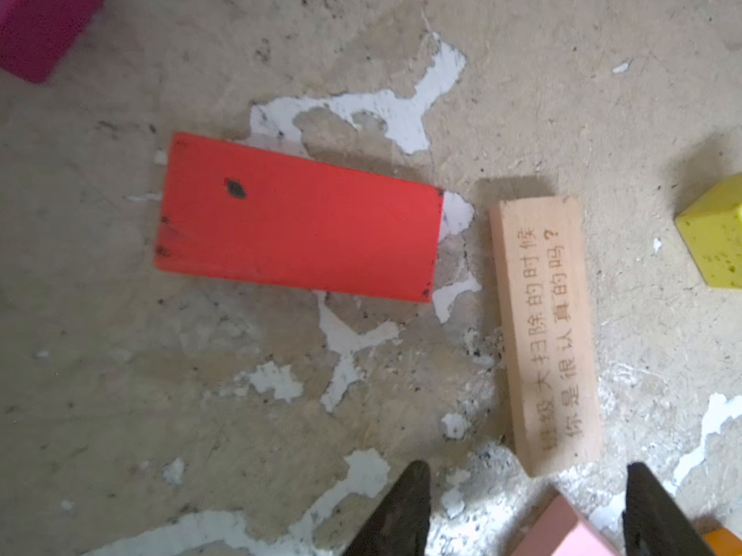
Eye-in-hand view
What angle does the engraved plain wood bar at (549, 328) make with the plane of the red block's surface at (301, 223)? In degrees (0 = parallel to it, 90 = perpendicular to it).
0°
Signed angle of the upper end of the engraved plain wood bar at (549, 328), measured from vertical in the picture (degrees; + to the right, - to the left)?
-6
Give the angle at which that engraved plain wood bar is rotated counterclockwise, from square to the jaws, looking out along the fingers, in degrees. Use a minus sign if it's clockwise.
6
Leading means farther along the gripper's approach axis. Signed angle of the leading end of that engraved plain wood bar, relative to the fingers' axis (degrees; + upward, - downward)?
66
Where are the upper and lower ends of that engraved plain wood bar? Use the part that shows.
(536, 197) and (563, 473)
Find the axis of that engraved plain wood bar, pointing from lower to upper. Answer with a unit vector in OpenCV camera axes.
(-0.12, -0.99, -0.02)
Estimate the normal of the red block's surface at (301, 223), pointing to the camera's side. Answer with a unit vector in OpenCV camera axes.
(-0.06, 0.02, -1.00)
